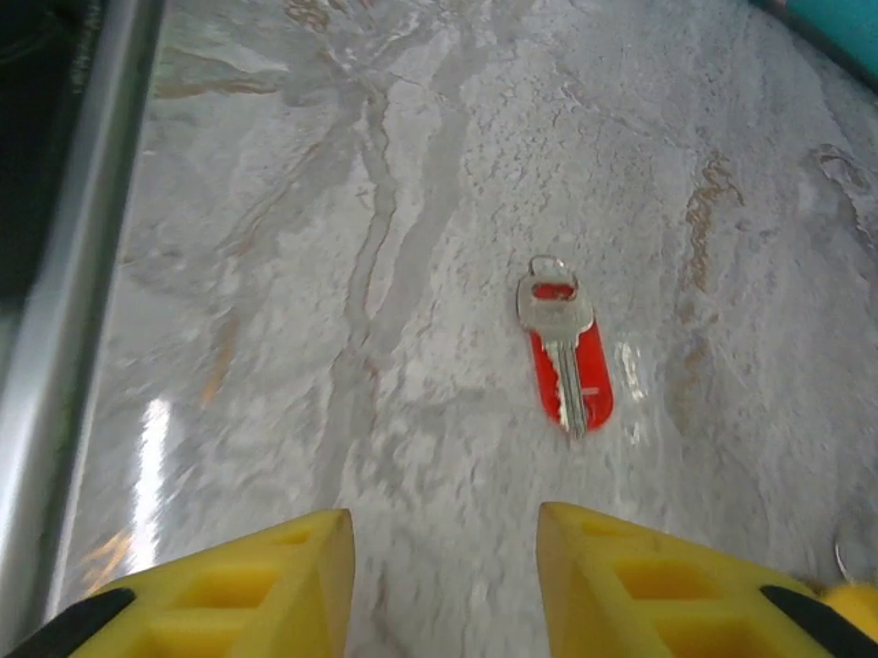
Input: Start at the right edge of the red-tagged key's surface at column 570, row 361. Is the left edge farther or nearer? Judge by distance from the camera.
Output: nearer
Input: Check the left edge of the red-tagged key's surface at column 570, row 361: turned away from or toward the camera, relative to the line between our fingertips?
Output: toward
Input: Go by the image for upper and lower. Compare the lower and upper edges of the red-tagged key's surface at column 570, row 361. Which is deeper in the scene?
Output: upper
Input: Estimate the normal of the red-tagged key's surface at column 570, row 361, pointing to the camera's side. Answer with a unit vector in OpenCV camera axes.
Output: [0.14, -0.38, -0.91]
